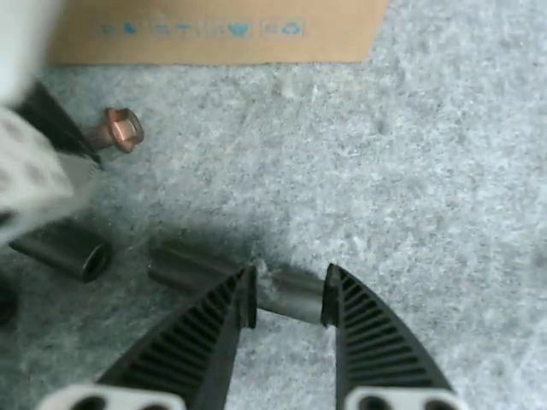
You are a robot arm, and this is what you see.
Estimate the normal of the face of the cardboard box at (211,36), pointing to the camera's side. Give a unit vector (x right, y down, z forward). [0.04, 0.97, -0.23]
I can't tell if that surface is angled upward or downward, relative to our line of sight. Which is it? downward
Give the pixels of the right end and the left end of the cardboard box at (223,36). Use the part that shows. (384,35) and (46,38)
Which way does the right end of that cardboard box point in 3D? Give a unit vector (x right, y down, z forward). [1.00, -0.03, 0.03]
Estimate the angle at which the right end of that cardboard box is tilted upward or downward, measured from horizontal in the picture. 0 degrees
